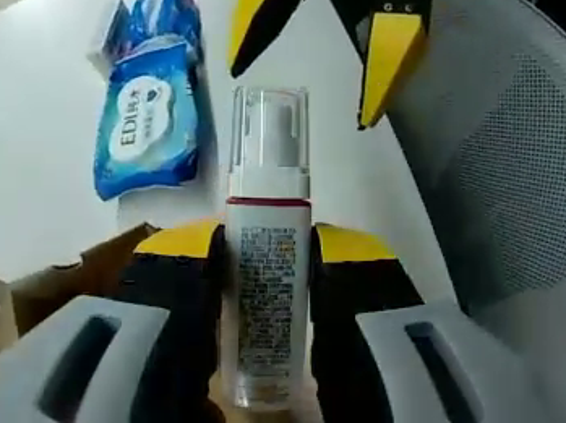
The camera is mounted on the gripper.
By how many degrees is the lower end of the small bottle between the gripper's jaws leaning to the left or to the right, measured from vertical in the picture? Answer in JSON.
{"direction": "left", "degrees": 2}
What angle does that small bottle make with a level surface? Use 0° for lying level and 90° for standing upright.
14°
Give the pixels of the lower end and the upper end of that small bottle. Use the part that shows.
x=260, y=411 and x=271, y=88
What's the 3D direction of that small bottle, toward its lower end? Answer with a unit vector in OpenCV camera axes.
(-0.02, 1.00, -0.05)
